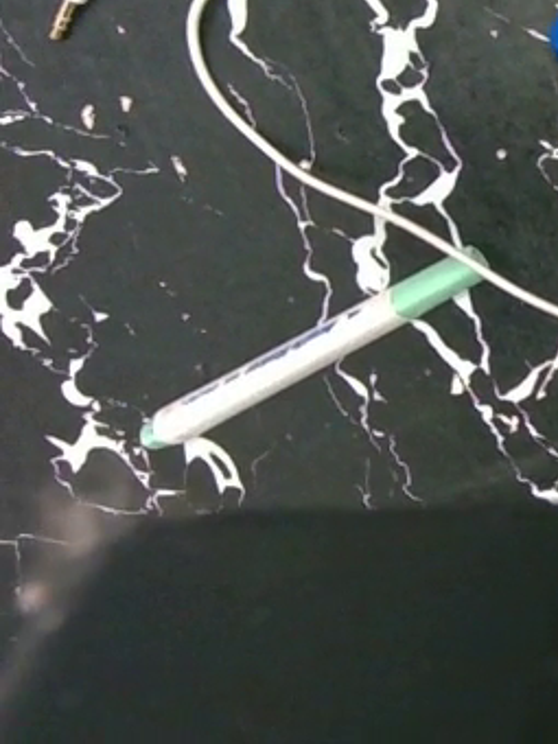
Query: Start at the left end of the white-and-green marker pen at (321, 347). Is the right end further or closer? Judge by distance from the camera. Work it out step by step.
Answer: Ends: right (473, 267); left (139, 441)
Axis, left to right (right, down, forward): [0.74, -0.43, -0.51]
Result: Closer.
